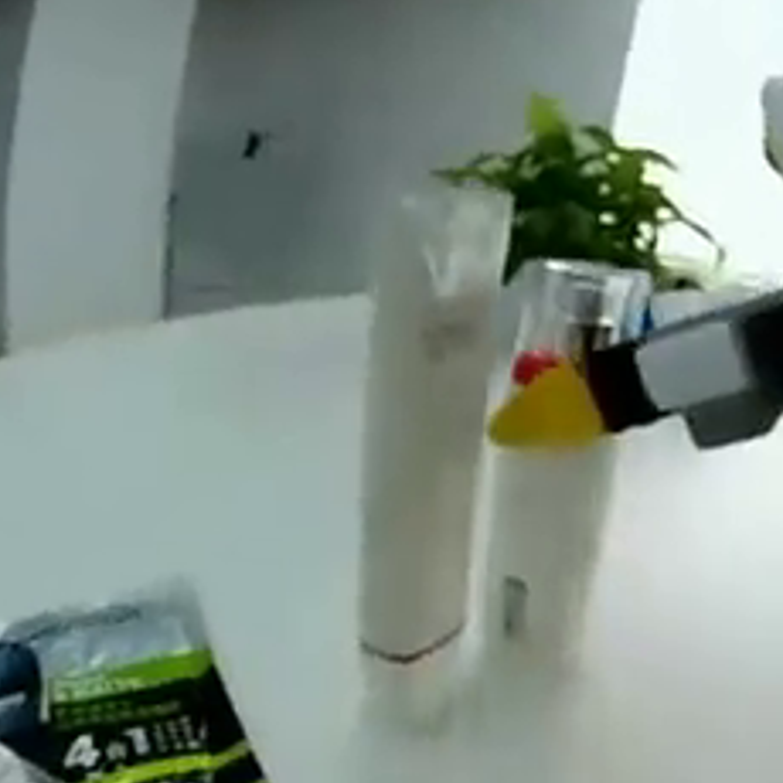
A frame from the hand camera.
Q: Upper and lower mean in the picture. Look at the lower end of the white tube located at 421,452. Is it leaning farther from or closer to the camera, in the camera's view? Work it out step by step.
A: Ends: lower 412,723; upper 444,185
Axis, upper to lower (right, down, forward): x=-0.03, y=0.97, z=0.23
Result: Farther from the camera
